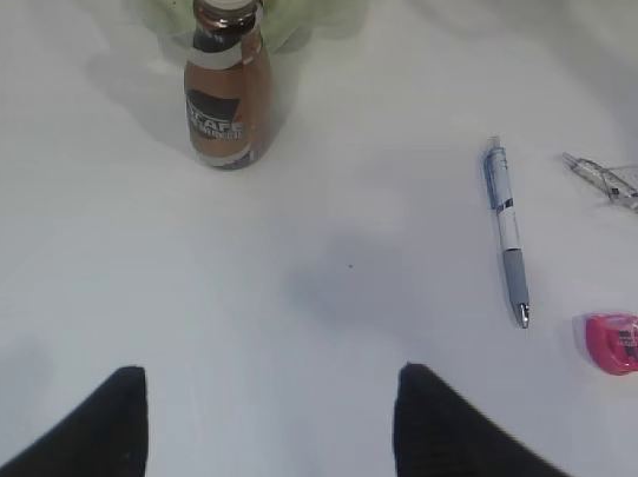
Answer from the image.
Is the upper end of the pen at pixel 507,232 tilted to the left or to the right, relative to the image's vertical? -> To the left.
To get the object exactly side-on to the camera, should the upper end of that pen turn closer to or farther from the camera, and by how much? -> Turn it 22° closer to the camera.
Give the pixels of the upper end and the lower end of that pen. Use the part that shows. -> 491,138 and 525,328
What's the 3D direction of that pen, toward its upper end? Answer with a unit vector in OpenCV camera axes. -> [-0.05, -0.92, 0.39]
